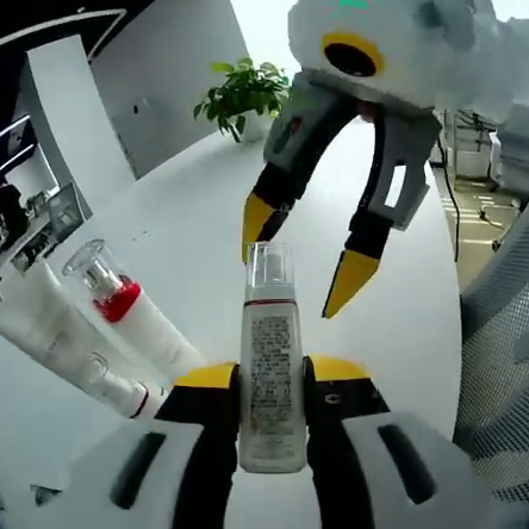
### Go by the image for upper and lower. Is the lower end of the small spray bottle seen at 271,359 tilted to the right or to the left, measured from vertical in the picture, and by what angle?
right by 1 degree

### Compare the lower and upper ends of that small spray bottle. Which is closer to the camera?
lower

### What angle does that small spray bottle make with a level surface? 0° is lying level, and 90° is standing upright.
16 degrees

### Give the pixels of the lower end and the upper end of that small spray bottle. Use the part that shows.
274,473 and 269,243

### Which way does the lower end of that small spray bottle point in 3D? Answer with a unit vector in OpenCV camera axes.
(0.01, 0.85, -0.53)

